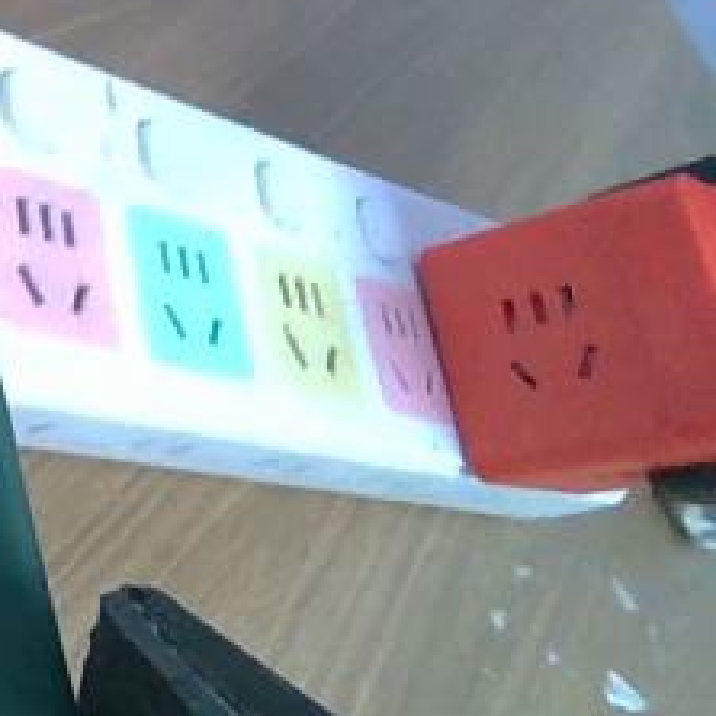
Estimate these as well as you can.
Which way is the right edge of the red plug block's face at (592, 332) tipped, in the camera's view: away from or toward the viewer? Toward
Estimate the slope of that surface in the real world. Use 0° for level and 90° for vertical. 88 degrees
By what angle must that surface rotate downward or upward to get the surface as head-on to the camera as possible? Turn it down by 8 degrees
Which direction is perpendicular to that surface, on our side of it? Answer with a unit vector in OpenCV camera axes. x=-0.47, y=-0.11, z=-0.87
